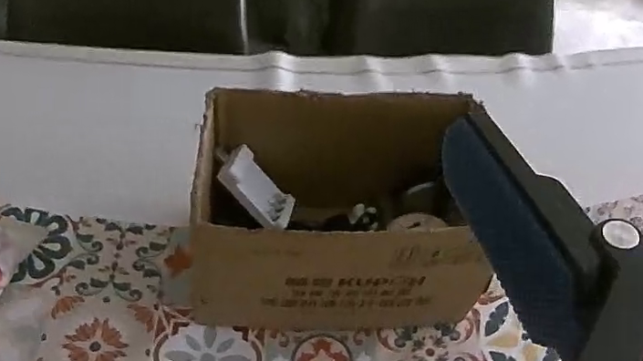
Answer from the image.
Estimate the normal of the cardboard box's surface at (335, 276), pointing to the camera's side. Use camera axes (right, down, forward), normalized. x=0.03, y=0.76, z=-0.65
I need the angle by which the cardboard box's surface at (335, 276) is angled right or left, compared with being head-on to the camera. 4 degrees right
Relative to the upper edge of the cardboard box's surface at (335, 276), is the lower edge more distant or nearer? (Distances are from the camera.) More distant
